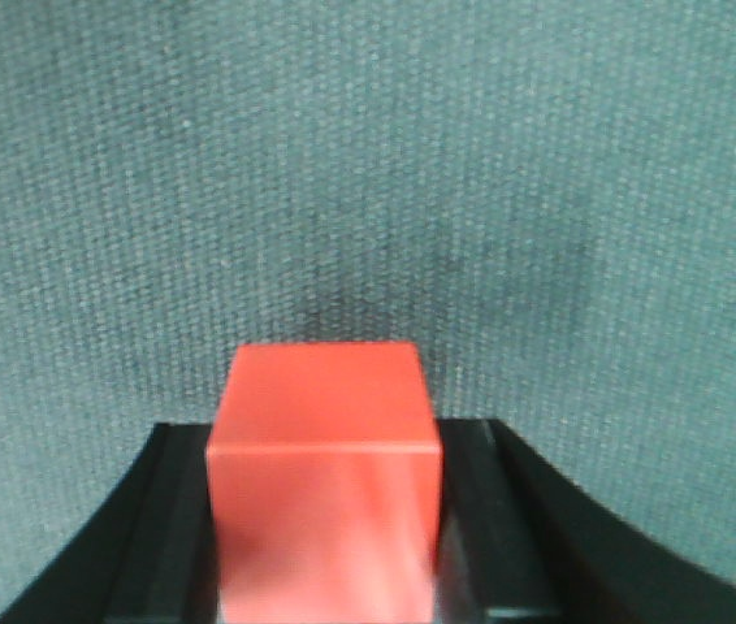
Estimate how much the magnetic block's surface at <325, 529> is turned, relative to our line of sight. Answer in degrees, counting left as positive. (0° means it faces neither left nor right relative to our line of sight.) -1
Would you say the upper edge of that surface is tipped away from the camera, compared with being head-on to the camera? No.
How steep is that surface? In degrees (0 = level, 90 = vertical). 1 degree.
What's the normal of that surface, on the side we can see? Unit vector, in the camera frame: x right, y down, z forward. x=0.07, y=0.41, z=-0.91
